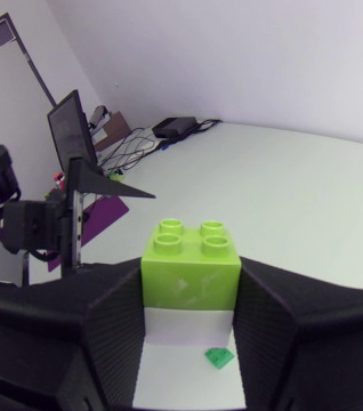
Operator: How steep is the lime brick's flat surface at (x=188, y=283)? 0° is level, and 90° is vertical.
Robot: 69 deg
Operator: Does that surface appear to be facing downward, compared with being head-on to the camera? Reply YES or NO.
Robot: YES
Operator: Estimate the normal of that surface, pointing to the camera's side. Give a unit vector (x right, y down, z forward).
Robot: x=-0.04, y=0.24, z=-0.97
